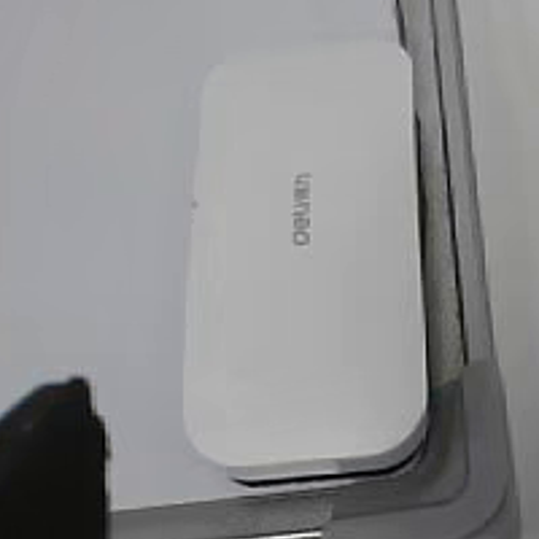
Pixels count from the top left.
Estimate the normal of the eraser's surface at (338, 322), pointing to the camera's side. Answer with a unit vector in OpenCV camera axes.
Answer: (-0.21, -0.56, -0.80)
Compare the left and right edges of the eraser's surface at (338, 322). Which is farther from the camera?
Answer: Left
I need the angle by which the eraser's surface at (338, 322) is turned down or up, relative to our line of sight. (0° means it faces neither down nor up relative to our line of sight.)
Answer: 32° up
